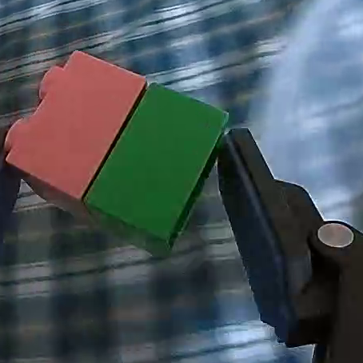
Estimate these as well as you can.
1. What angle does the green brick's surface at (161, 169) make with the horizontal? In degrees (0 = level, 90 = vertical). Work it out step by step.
Normal (right, down, forward): x=0.00, y=-0.26, z=-0.97
Up: x=-0.20, y=-0.43, z=-0.88
Result: 16°.
